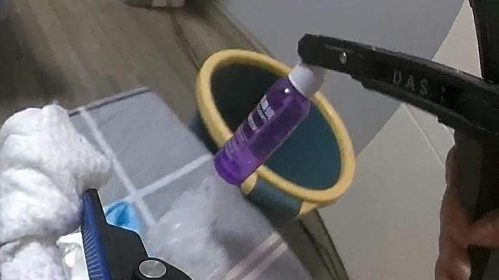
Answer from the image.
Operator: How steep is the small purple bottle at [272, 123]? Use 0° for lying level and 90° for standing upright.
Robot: 77 degrees
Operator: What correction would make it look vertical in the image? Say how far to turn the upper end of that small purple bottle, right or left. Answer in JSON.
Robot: {"turn": "left", "degrees": 39}
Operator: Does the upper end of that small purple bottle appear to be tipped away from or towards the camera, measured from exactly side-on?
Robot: Towards
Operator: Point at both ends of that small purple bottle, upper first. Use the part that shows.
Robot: [317, 63] and [223, 178]
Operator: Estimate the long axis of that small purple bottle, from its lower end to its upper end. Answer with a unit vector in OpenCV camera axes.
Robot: [0.62, -0.68, -0.40]
